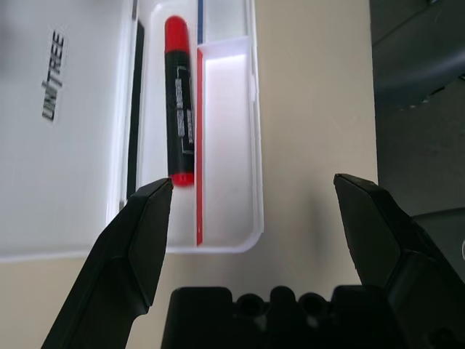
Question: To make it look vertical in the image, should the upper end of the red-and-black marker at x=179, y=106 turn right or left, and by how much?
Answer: Turn it 3 degrees right.

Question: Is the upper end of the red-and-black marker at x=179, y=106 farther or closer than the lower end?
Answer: Farther.

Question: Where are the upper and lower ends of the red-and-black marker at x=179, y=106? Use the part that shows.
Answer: x=174, y=16 and x=184, y=185

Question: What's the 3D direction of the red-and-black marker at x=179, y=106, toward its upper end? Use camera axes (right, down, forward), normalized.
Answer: (-0.10, -0.96, 0.25)

